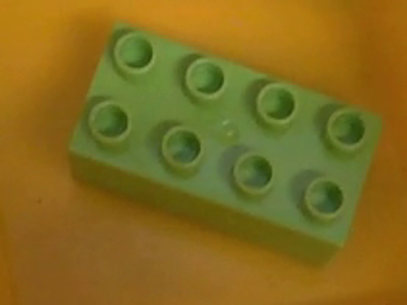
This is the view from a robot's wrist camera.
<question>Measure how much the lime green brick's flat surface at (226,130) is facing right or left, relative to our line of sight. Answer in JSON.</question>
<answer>{"direction": "right", "degrees": 7}</answer>
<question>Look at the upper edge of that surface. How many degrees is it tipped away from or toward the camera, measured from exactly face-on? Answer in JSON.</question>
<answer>{"direction": "away", "degrees": 20}</answer>
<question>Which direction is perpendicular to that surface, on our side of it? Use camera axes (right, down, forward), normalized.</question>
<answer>x=0.08, y=-0.32, z=-0.94</answer>
